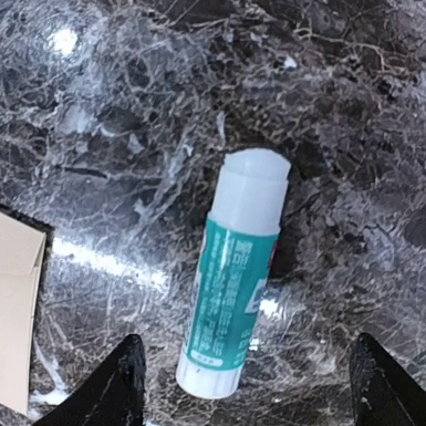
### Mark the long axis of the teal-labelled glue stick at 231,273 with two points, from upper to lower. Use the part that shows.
260,147 and 202,398

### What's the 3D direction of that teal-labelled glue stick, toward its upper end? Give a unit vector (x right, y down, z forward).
x=0.20, y=-0.95, z=-0.24

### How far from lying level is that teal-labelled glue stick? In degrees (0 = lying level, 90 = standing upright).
1°

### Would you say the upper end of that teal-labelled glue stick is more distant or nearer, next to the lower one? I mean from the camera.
nearer

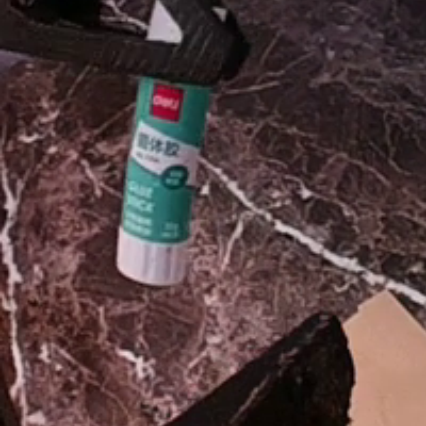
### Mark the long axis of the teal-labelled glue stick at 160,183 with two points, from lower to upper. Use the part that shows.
150,285 and 176,81

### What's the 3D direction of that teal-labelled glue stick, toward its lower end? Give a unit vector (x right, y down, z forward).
x=-0.15, y=0.94, z=0.31

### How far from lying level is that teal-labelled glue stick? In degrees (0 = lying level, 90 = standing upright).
45°

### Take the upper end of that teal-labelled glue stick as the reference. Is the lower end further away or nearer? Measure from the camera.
further away

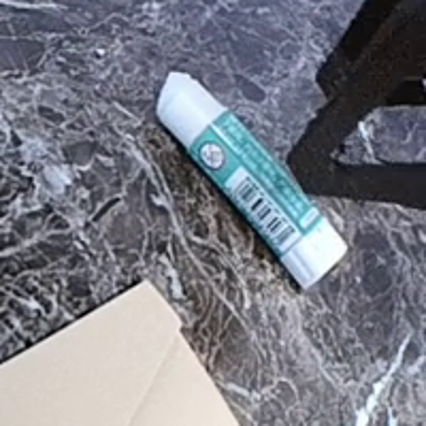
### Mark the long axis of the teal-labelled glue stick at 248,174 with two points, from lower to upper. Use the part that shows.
327,272 and 163,82

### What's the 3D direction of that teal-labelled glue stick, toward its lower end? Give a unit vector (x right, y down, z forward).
x=0.67, y=0.74, z=-0.06

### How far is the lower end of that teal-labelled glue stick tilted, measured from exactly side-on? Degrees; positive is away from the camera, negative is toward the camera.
-3

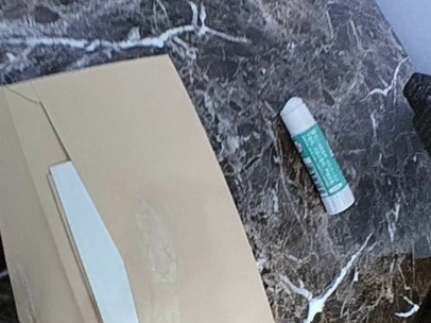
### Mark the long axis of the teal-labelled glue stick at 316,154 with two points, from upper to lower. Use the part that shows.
287,100 and 342,211

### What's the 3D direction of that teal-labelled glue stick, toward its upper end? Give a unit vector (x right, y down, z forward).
x=-0.48, y=-0.88, z=-0.01

